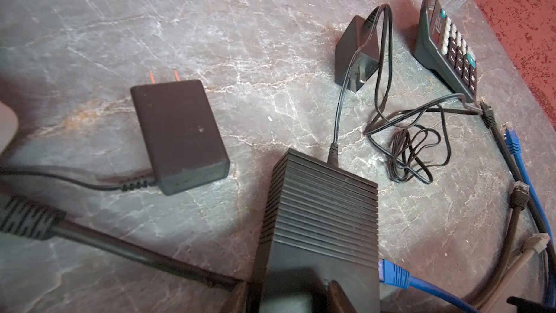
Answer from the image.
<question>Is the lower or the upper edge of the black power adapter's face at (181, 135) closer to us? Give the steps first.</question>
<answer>Normal (right, down, forward): (0.29, -0.39, -0.87)
Result: Lower</answer>
